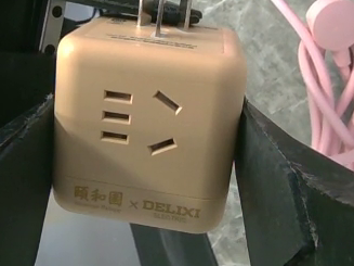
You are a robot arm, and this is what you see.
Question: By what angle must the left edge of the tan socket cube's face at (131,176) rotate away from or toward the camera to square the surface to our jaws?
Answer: Turn it toward the camera by 5 degrees.

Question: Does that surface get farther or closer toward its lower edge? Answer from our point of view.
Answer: Farther.

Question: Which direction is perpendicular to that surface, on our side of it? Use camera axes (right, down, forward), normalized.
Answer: [-0.05, 0.37, -0.93]

